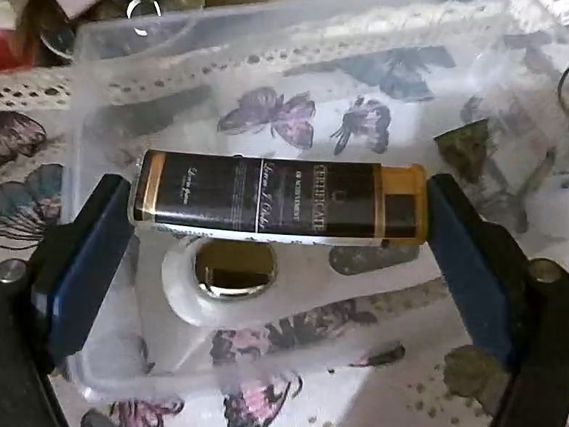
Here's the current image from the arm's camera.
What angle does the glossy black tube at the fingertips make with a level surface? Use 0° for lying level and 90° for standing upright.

2°

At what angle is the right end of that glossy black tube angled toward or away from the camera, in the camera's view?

0°

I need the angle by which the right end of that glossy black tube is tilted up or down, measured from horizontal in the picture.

3° down

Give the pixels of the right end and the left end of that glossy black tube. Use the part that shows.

(428, 204) and (133, 189)

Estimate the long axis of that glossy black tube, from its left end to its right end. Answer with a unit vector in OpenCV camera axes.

(1.00, 0.05, 0.01)

